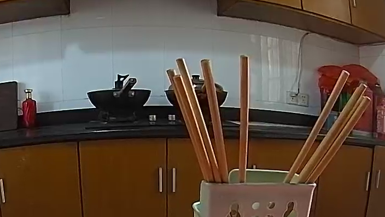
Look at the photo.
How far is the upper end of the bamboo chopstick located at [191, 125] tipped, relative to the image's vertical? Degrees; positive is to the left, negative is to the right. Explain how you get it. Ends: upper [170, 68]; lower [209, 182]
Result: 19
